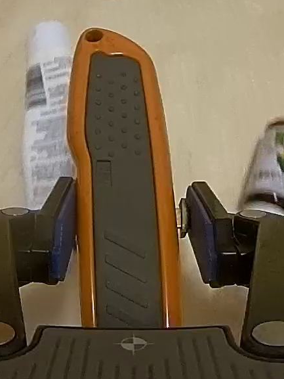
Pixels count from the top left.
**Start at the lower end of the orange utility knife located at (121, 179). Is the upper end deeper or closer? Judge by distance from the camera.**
deeper

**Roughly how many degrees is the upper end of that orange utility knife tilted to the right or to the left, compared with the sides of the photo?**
4 deg left

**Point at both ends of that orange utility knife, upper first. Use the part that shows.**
(111, 27) and (132, 330)

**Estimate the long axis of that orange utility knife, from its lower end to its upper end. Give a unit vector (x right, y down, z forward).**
(-0.08, -0.89, 0.44)

